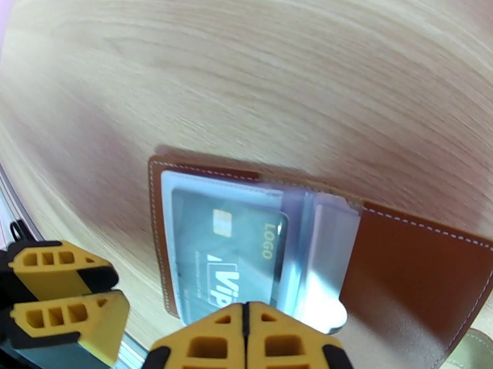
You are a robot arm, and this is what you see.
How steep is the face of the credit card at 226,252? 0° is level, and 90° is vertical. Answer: 2°
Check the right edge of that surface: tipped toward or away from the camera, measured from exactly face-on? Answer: toward
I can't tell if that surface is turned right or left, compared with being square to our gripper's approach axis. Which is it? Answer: left
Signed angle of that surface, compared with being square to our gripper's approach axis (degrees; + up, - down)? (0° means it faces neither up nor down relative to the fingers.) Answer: 14
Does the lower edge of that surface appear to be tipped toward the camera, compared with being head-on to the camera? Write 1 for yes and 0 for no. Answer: 0
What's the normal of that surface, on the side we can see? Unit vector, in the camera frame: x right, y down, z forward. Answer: (-0.43, 0.23, -0.87)
